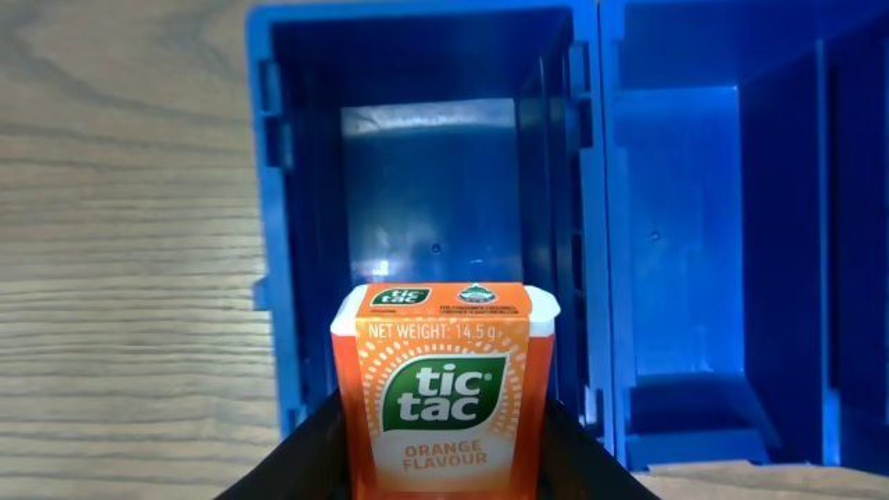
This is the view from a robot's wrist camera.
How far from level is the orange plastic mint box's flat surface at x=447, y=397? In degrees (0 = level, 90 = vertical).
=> 12°
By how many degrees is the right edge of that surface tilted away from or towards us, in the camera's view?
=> 1° towards
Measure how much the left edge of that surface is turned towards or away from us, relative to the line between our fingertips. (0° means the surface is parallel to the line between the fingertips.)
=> 1° towards
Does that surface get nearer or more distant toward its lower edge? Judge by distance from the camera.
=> more distant
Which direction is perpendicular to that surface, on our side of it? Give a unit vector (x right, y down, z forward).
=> (-0.02, 0.25, -0.97)
